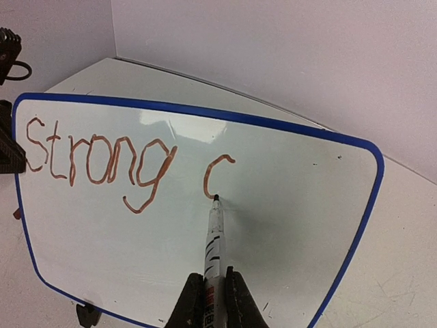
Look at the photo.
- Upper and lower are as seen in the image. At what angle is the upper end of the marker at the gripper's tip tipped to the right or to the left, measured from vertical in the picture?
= 1° right
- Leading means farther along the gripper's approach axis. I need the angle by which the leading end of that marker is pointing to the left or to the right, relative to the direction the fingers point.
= 1° right
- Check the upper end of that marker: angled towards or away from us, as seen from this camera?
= Away
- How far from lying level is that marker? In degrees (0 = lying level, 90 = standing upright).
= 27°
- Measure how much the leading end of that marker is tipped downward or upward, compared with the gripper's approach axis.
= 7° down
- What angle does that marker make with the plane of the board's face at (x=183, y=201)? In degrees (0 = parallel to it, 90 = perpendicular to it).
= 83°
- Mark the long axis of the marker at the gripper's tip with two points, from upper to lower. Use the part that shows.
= (x=216, y=195) and (x=214, y=327)
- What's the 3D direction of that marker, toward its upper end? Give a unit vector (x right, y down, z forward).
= (0.00, -0.32, 0.95)
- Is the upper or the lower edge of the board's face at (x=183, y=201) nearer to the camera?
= Upper
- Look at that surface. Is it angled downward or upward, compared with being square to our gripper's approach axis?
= Up
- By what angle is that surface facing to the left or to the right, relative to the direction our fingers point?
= 7° left
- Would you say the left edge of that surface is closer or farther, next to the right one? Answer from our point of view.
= Farther
